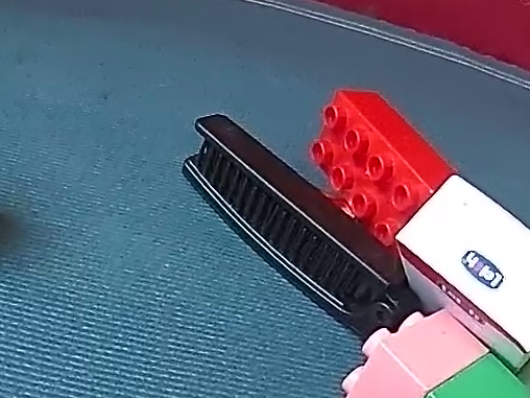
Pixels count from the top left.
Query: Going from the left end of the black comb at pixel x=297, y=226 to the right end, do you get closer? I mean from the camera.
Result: yes
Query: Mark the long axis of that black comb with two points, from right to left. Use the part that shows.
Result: x=402, y=326 and x=189, y=129
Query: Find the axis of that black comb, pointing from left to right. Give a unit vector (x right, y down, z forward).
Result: (0.64, 0.59, -0.50)
